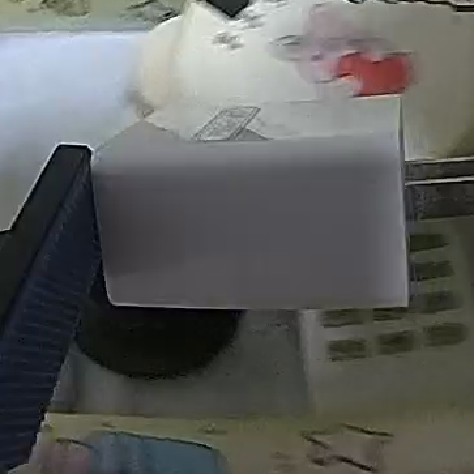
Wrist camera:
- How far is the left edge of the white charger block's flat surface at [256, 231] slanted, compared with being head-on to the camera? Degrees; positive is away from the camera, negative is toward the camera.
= 11
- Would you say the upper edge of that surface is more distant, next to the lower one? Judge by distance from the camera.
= no
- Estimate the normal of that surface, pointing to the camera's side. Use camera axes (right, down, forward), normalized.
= [-0.20, 0.45, -0.87]
